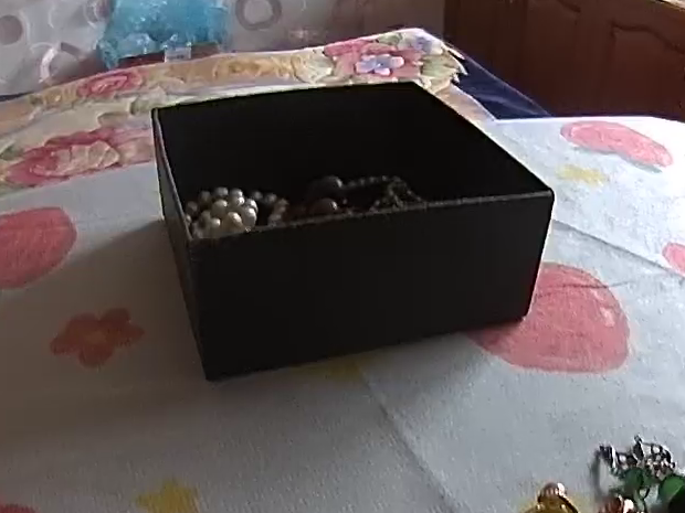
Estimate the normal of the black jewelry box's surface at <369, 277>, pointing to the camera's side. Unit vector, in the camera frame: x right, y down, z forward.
x=0.32, y=0.52, z=-0.79

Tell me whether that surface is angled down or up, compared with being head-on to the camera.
down

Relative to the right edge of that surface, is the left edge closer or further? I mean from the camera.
closer

